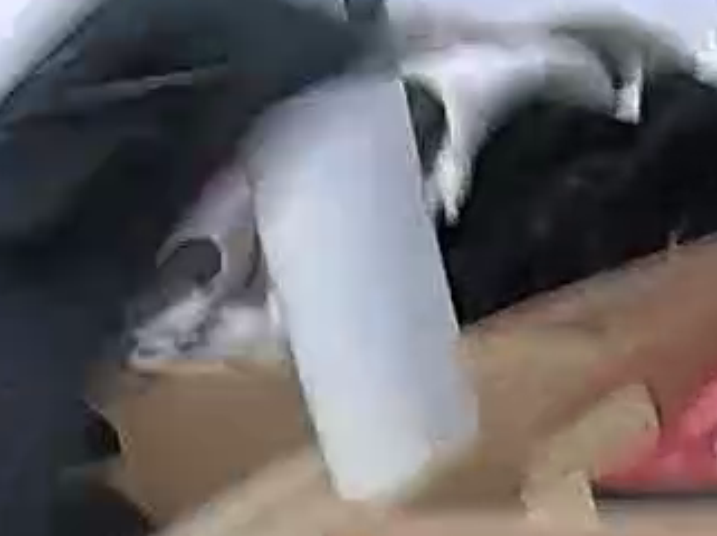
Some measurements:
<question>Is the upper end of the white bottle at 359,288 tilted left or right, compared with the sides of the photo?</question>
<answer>Left</answer>
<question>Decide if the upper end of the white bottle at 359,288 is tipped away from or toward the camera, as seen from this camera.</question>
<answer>Toward</answer>
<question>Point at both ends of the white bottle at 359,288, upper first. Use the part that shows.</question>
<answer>321,82 and 406,495</answer>
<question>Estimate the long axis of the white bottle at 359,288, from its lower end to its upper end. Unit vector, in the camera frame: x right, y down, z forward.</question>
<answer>x=-0.24, y=-0.96, z=-0.17</answer>
